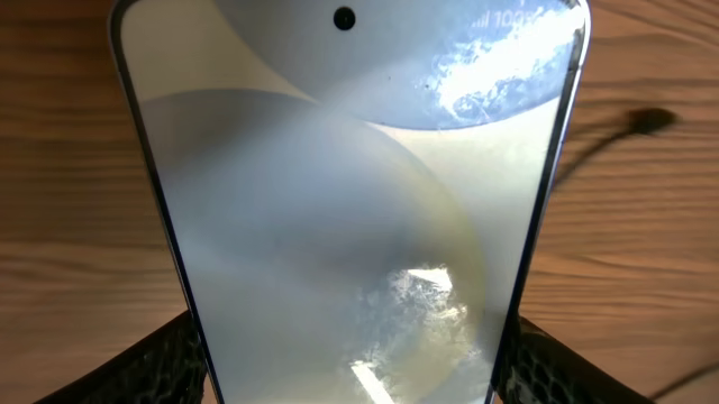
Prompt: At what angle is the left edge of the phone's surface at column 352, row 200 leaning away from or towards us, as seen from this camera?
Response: 5° away

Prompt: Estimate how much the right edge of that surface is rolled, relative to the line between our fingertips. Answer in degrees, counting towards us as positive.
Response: 3

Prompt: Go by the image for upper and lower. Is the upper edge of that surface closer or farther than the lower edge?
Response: closer

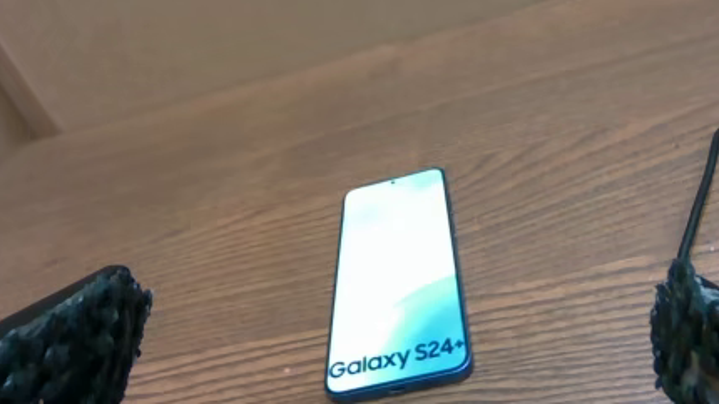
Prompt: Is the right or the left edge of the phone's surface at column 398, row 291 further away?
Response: left

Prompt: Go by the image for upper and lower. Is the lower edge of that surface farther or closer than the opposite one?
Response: closer

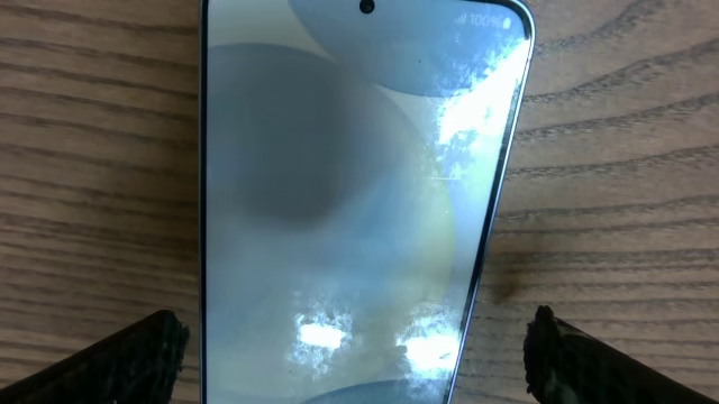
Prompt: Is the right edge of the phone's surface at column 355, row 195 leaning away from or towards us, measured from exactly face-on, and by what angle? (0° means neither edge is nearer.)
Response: 3° towards

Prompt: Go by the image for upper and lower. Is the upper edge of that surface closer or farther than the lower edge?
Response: closer

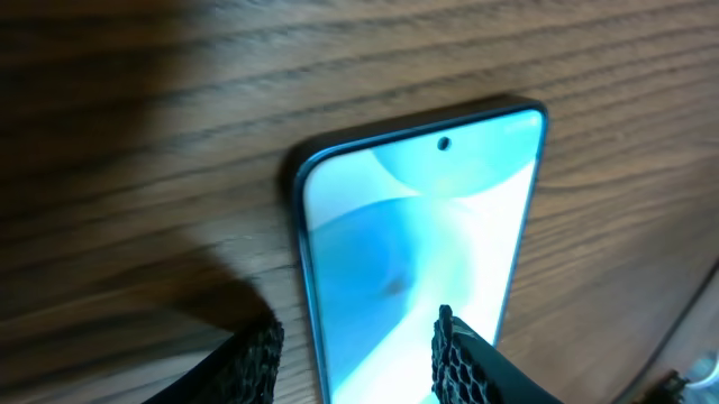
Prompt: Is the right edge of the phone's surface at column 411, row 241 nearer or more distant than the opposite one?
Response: more distant

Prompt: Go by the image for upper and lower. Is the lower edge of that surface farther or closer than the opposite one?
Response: farther

